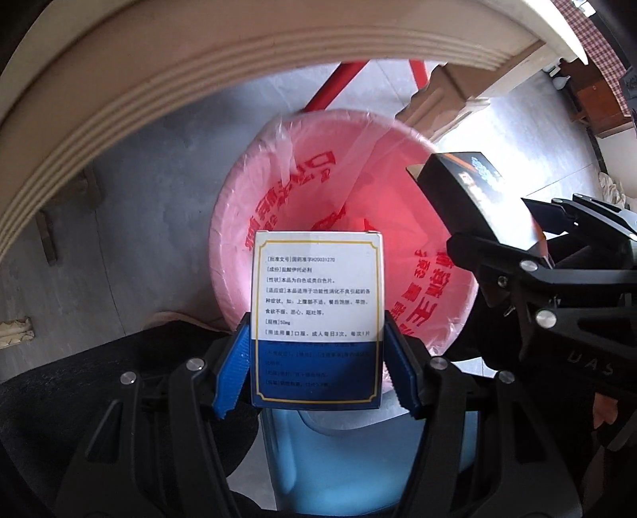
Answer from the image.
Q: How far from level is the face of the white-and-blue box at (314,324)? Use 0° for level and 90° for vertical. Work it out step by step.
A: Normal (right, down, forward): [-0.02, -0.19, -0.98]
Up: [0.16, -0.02, -0.99]
Result: 14°
